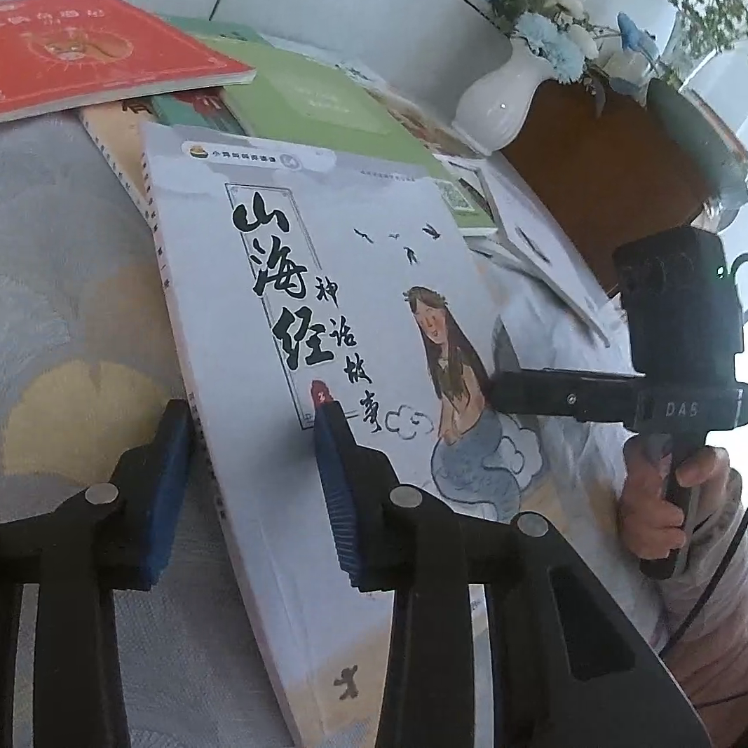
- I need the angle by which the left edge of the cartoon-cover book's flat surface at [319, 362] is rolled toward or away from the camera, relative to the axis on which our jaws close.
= toward the camera by 23 degrees
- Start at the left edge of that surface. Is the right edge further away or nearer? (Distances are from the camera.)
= further away
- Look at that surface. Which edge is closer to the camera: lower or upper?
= the lower edge
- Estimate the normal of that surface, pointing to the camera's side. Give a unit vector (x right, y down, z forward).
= (0.62, -0.36, -0.70)
